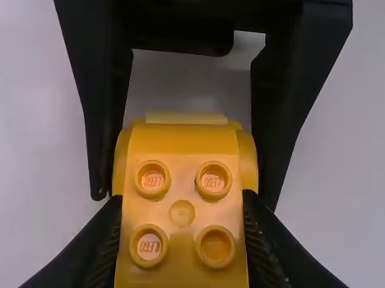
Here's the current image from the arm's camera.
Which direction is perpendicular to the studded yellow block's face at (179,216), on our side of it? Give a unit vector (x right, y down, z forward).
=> (0.04, -0.31, -0.95)
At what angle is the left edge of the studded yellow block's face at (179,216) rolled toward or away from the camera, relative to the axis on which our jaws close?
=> 1 degree toward the camera.
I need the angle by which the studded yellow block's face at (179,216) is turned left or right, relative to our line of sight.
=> 0 degrees.
